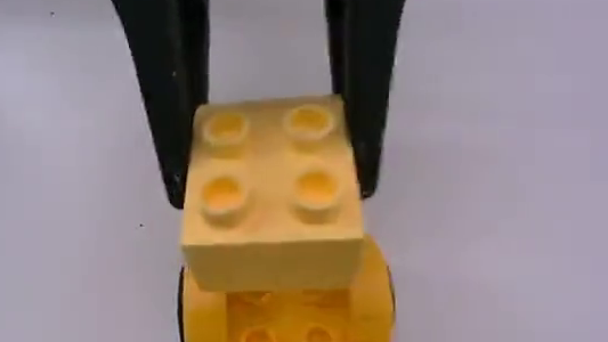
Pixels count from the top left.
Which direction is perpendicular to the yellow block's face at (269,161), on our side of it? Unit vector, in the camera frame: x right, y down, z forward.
[0.03, -0.61, -0.79]
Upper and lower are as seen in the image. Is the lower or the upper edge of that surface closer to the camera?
the lower edge
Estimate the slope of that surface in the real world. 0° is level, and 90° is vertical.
7°
